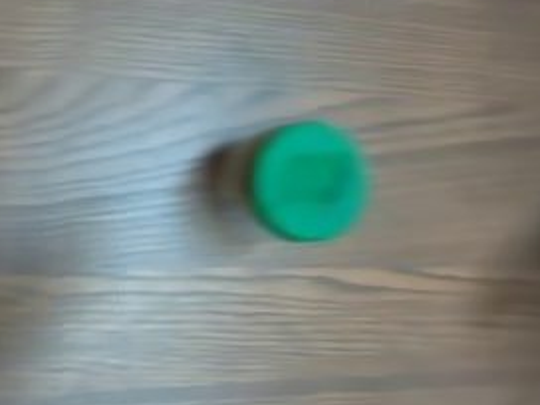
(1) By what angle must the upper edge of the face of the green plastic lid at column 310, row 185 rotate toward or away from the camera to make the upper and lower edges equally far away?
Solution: Turn it 1 deg toward the camera.
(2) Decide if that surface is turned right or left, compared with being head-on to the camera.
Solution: Right.
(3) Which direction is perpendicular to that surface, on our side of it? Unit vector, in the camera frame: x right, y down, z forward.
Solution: (0.37, 0.00, -0.93)
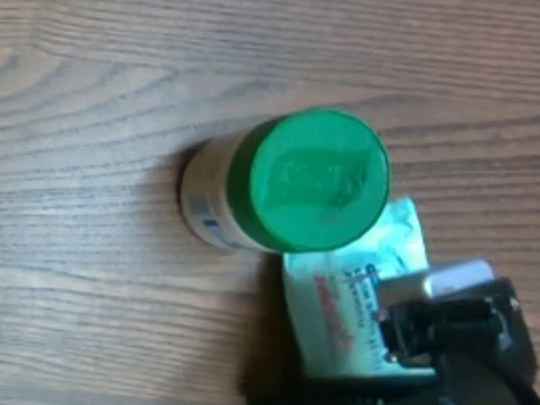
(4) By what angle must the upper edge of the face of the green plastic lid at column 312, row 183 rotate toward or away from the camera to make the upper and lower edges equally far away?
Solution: Turn it 2 deg toward the camera.
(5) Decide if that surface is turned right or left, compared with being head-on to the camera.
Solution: Right.
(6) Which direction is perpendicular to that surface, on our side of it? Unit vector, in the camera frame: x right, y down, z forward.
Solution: (0.46, 0.00, -0.89)
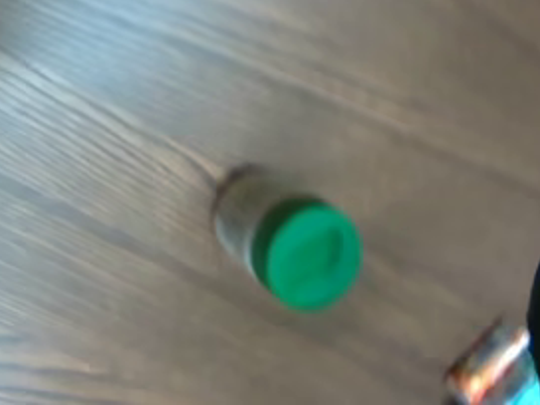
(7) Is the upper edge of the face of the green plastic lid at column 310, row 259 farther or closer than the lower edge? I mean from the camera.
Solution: Closer.
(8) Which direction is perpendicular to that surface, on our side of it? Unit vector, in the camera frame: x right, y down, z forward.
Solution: (0.44, 0.32, -0.84)
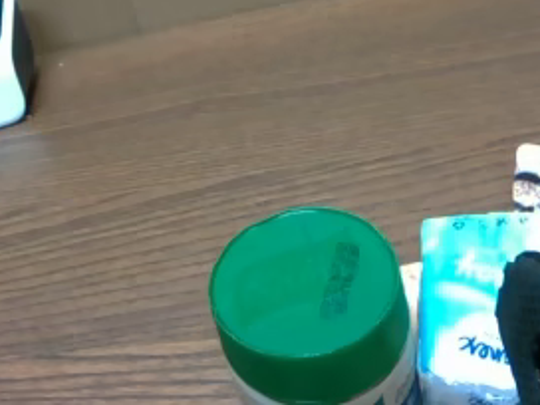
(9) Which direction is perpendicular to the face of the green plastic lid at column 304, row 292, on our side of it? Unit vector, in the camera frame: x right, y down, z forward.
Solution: (-0.17, -0.71, -0.68)
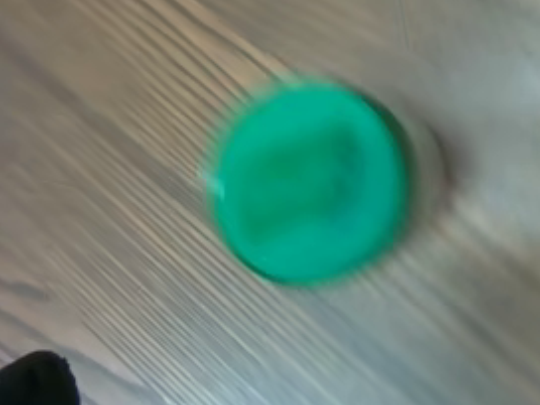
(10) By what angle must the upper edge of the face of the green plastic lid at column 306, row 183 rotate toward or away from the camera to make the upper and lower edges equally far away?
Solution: Turn it 1 deg away from the camera.
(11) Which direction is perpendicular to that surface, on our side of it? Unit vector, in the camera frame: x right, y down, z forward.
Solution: (-0.45, 0.04, -0.89)
